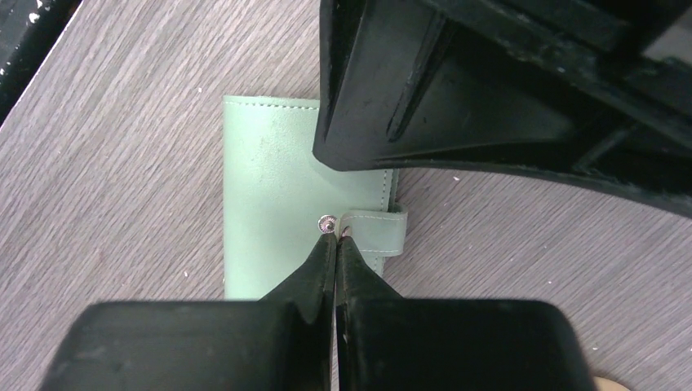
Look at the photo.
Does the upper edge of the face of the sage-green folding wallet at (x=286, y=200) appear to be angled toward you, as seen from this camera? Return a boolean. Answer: True
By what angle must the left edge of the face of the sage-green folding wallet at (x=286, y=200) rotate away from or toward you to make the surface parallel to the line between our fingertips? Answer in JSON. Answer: {"turn": "toward", "degrees": 1}
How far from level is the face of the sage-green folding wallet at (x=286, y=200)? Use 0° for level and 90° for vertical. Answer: 3 degrees
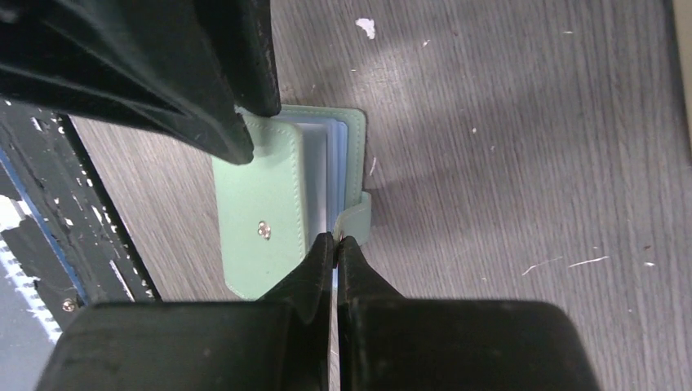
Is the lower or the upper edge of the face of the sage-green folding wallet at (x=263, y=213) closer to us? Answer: The upper edge
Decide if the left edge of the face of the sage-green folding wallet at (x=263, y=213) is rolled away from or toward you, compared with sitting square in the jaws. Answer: Away
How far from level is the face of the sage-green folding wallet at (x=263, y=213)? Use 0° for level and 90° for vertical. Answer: 20 degrees
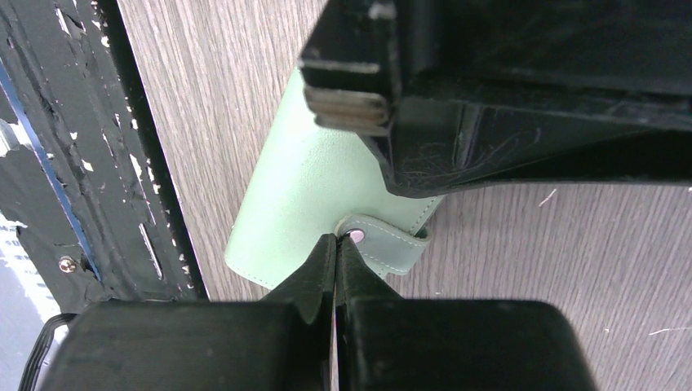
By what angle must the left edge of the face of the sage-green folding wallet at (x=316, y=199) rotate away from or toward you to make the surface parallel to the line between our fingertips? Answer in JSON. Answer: {"turn": "toward", "degrees": 6}
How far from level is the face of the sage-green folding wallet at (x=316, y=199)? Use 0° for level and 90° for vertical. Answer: 3 degrees
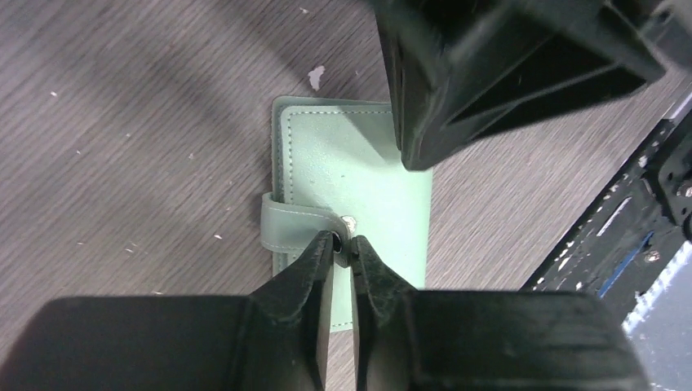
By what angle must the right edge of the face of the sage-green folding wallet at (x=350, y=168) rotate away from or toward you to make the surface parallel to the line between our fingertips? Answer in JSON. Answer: {"turn": "toward", "degrees": 19}
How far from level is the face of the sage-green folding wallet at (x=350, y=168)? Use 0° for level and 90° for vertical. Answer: 3 degrees
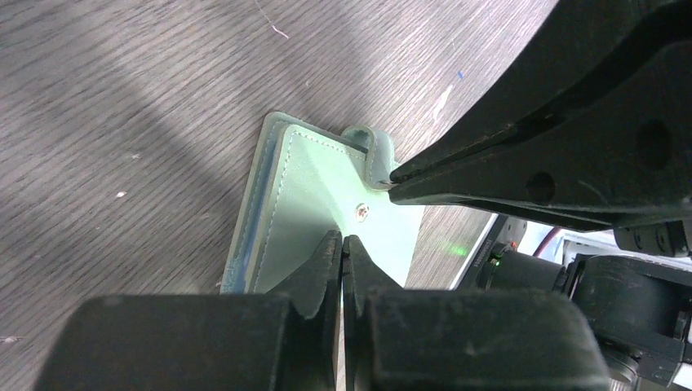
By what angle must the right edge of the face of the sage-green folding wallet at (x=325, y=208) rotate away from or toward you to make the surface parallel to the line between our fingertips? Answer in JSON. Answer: {"turn": "toward", "degrees": 42}
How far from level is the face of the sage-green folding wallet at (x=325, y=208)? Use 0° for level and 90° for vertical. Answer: 6 degrees
